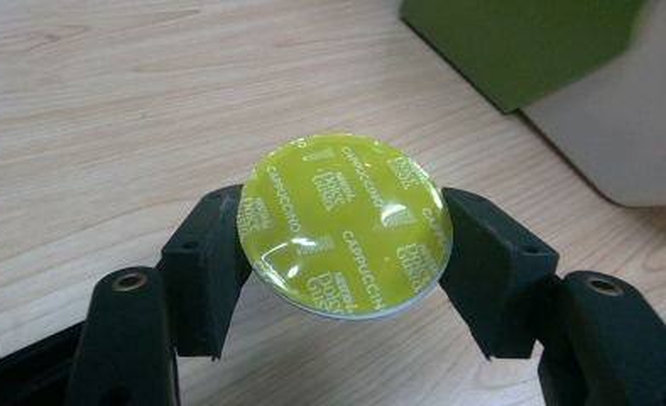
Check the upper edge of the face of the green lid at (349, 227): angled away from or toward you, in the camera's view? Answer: Away
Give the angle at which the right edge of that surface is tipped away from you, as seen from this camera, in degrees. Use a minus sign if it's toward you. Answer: 6
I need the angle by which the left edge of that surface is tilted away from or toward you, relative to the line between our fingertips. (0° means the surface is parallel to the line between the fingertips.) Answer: 1° away
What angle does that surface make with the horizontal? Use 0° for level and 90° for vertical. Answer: 8°
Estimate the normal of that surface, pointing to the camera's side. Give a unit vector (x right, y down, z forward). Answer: x=0.05, y=-0.56, z=-0.83
